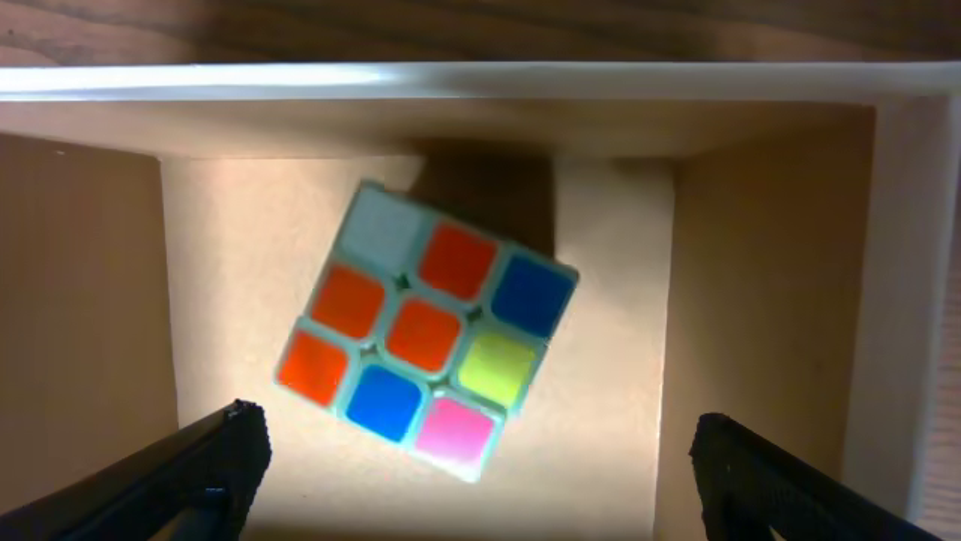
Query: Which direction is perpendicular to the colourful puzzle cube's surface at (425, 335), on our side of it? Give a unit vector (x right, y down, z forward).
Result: (-0.04, 0.11, -0.99)
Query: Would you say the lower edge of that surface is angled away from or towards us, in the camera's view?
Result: away
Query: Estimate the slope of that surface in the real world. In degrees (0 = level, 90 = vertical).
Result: 1°
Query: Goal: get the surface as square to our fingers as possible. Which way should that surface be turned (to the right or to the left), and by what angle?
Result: turn it 2° right
